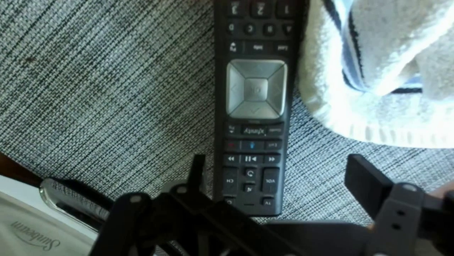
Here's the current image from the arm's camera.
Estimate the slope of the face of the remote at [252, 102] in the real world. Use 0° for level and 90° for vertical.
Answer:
3°.
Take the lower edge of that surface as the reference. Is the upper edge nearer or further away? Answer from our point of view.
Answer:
Nearer.
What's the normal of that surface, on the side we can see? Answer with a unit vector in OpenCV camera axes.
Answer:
x=-0.02, y=0.36, z=-0.93
